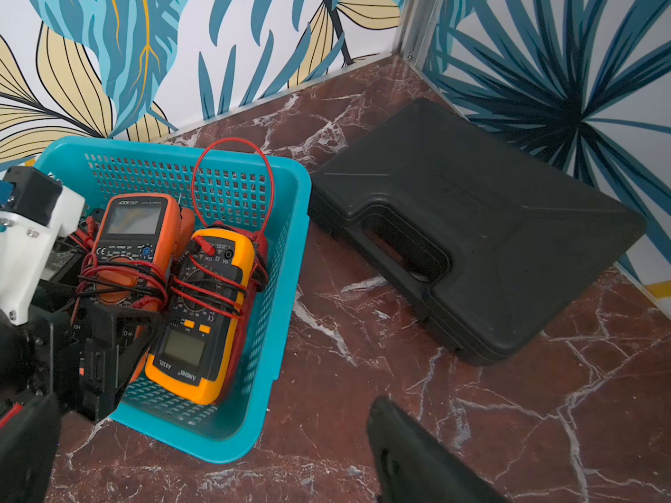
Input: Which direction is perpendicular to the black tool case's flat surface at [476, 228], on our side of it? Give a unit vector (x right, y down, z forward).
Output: [0.11, -0.45, -0.88]
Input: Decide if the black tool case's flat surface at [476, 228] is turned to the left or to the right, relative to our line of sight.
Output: Right
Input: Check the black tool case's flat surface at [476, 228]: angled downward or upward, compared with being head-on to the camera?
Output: Up
